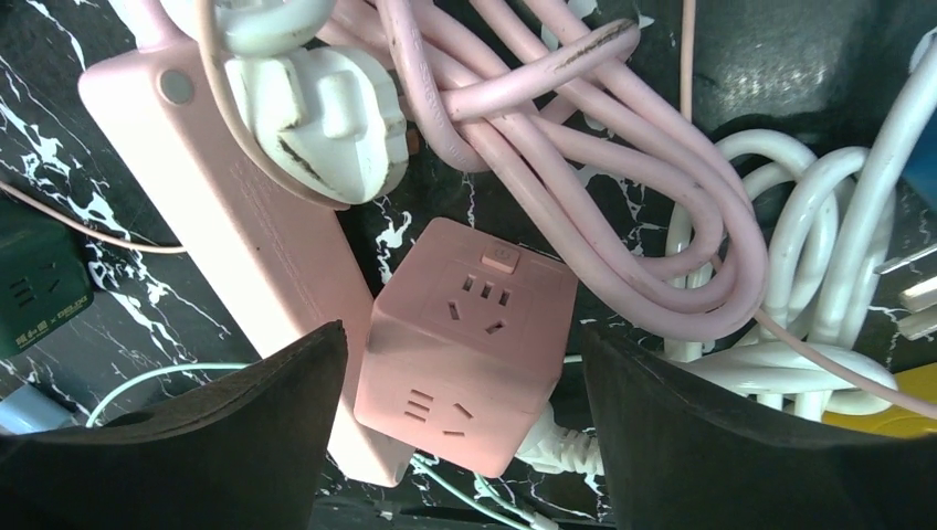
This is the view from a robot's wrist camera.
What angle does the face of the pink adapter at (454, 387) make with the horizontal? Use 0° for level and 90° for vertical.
3 degrees

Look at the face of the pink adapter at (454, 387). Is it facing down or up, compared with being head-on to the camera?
down

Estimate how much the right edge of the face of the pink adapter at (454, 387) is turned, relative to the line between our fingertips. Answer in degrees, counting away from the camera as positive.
-16

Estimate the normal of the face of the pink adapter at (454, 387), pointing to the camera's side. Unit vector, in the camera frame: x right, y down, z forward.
x=-0.26, y=0.51, z=-0.82

